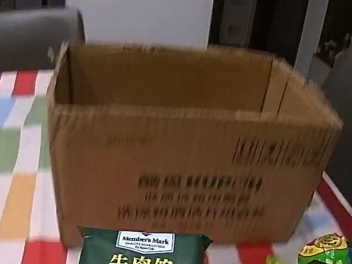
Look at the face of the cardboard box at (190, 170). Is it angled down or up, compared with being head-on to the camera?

down

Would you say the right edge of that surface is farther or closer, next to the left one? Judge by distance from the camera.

farther

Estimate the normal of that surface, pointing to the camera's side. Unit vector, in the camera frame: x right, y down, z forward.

[0.14, 0.55, -0.82]

